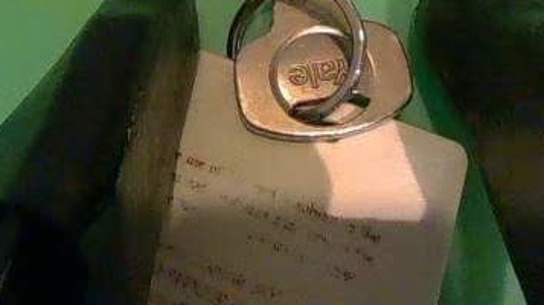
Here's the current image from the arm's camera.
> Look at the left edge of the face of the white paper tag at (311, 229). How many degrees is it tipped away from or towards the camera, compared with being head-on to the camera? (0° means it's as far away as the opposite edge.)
Towards the camera by 4°
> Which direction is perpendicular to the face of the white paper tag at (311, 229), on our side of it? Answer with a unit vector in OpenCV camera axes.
(0.02, -0.09, -1.00)
